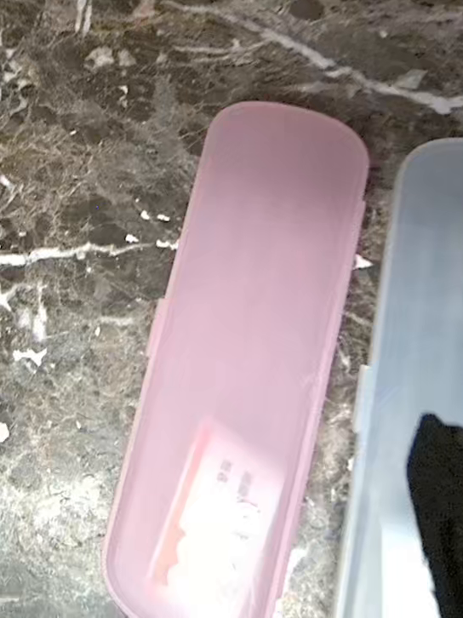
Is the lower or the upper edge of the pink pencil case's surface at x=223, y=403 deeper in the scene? The lower edge
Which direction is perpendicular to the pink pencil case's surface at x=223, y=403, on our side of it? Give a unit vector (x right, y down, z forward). x=-0.11, y=0.11, z=-0.99
